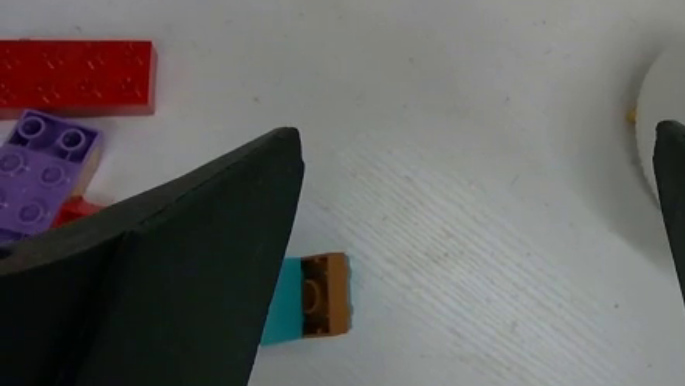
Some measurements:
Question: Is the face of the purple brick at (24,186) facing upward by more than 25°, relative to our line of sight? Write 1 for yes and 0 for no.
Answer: 0

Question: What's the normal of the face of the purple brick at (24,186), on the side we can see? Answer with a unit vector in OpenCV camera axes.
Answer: x=0.07, y=-0.19, z=-0.98

